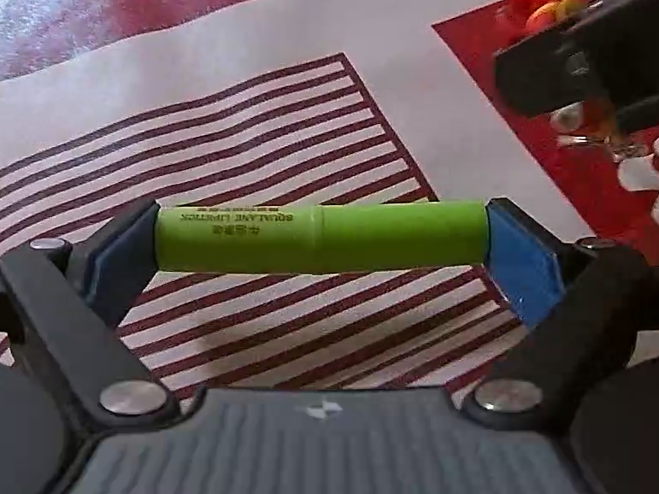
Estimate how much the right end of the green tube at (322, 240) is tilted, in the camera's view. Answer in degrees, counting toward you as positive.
0
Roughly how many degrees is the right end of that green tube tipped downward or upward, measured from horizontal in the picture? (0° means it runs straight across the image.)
Upward by 2 degrees.
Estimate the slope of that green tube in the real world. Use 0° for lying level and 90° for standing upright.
1 degree.
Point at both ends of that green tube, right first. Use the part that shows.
(488, 231) and (155, 241)
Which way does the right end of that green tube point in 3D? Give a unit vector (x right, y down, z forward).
[1.00, -0.03, 0.02]
